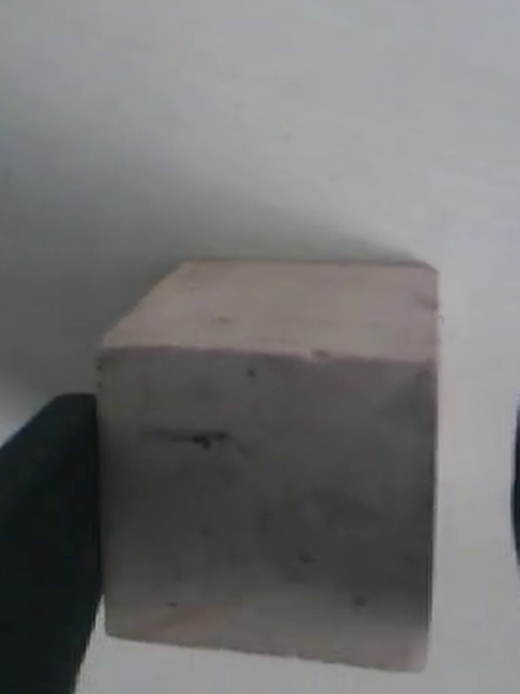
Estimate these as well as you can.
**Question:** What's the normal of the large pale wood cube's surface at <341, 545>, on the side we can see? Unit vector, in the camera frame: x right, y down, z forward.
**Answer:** x=-0.19, y=0.40, z=-0.89

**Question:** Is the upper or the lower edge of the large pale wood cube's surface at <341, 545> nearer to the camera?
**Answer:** Upper.

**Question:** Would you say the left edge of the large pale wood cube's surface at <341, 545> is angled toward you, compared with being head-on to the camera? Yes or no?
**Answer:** No.

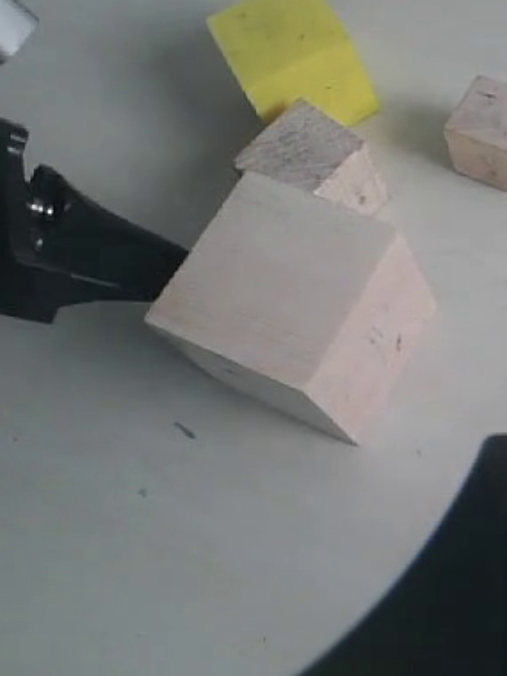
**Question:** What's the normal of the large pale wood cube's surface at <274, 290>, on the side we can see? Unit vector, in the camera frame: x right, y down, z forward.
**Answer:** x=-0.40, y=-0.34, z=-0.85

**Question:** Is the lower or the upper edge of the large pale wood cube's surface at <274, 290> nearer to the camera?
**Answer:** Lower.

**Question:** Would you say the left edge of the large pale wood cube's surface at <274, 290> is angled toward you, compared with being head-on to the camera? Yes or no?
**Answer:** No.

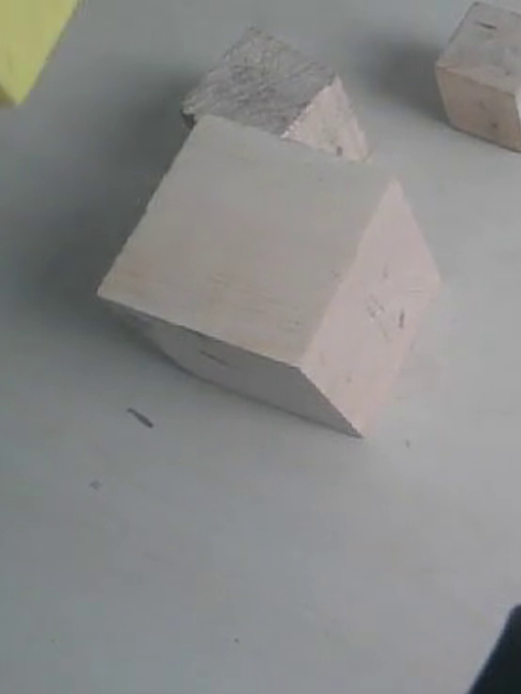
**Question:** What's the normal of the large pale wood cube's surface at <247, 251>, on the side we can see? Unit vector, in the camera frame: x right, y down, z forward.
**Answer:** x=-0.38, y=-0.34, z=-0.86

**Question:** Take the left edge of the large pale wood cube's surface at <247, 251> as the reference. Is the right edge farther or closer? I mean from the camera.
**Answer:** Closer.

